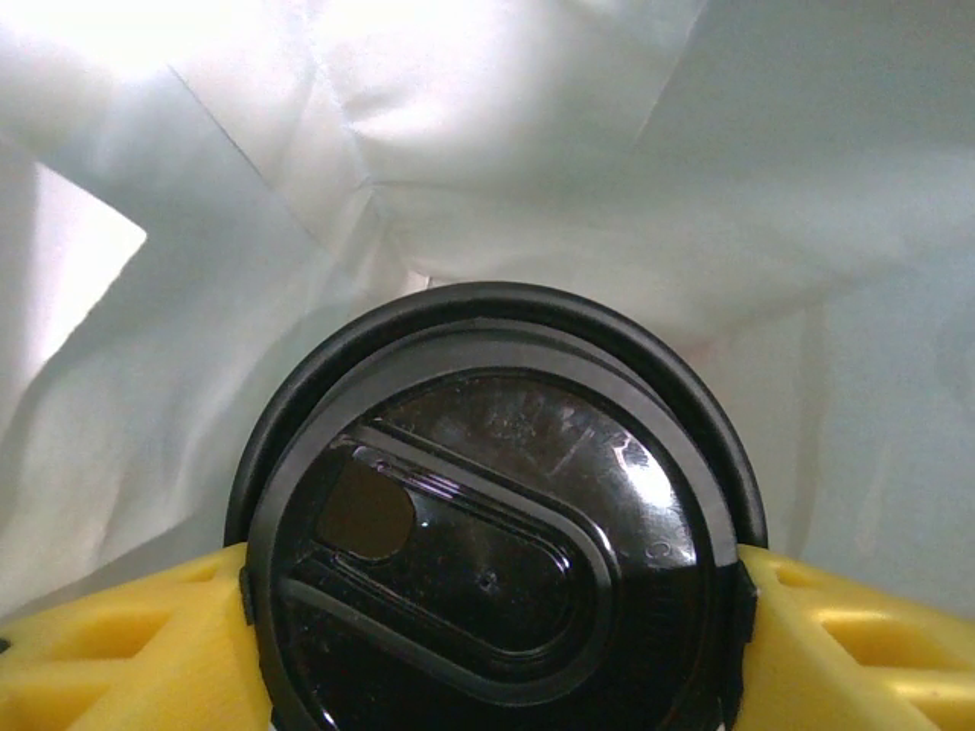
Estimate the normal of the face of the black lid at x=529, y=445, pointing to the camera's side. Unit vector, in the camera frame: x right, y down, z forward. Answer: (0.09, 0.02, -1.00)
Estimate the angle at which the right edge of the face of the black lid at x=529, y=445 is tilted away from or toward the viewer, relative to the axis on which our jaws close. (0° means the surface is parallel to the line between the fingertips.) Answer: Away from the viewer by 6 degrees.
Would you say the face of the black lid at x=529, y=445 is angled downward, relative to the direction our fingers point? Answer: No.
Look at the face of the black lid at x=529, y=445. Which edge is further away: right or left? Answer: The right edge.
